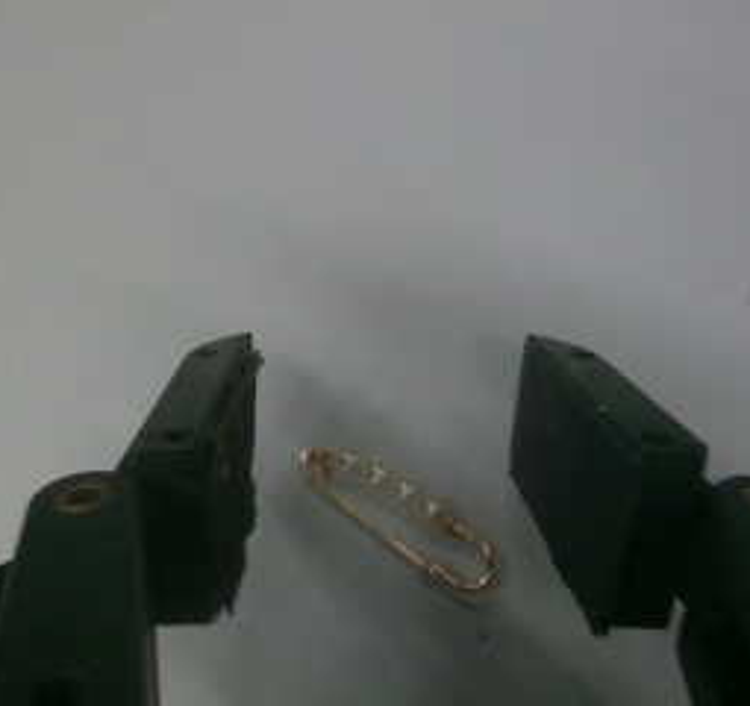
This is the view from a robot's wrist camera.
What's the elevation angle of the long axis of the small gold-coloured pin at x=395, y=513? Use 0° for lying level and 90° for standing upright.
0°.
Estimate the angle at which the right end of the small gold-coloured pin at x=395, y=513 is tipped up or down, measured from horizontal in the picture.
36° down.
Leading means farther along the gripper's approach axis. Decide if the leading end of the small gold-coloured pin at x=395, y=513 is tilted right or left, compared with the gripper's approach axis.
Left.
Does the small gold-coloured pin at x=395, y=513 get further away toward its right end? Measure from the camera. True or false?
False.
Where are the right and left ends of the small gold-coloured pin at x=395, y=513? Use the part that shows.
x=491, y=583 and x=306, y=447
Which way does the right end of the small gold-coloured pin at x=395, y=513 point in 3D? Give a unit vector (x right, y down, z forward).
x=0.80, y=0.51, z=-0.32
